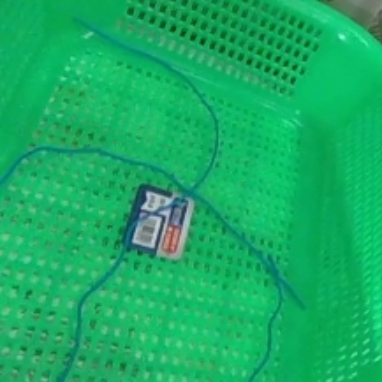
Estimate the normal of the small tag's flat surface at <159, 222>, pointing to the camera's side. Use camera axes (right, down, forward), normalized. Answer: [0.30, -0.60, -0.74]
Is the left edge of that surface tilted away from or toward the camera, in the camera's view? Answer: Toward
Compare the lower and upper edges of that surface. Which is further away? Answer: Upper
